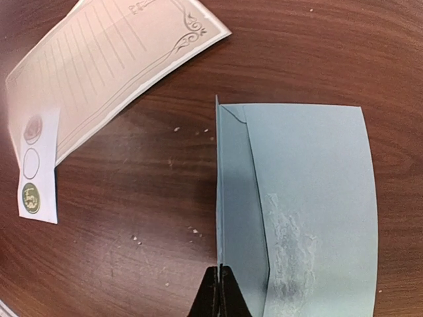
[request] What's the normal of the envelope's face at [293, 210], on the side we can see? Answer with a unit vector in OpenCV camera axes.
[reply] (-0.11, -0.14, -0.98)
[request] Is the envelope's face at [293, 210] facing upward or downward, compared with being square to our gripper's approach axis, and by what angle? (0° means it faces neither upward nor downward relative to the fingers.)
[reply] up by 32 degrees
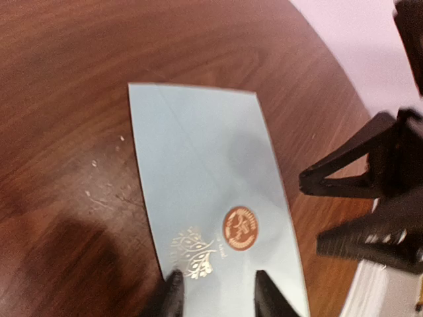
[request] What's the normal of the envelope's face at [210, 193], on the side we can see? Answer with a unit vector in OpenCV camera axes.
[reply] (0.50, -0.28, -0.82)
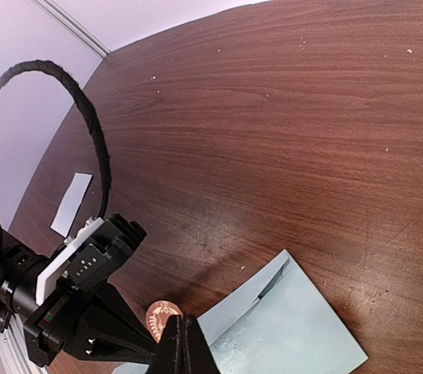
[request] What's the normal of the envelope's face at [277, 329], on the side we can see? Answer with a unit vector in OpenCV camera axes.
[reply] (-0.49, -0.43, -0.76)
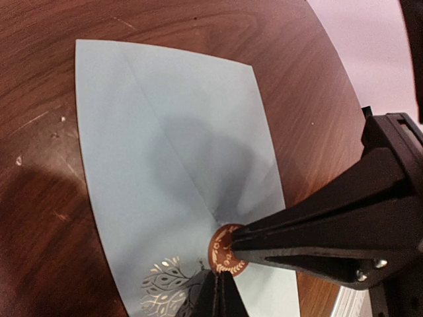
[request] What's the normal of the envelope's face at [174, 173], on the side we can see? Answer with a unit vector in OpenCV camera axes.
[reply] (0.62, -0.18, -0.77)
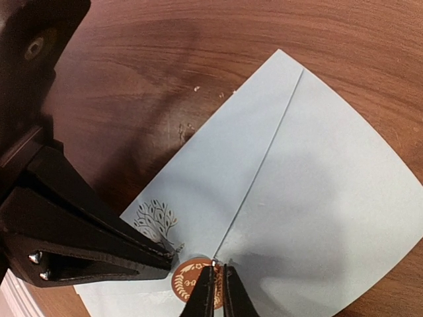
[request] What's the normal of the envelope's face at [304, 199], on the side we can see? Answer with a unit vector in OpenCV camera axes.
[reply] (-0.40, -0.14, -0.91)
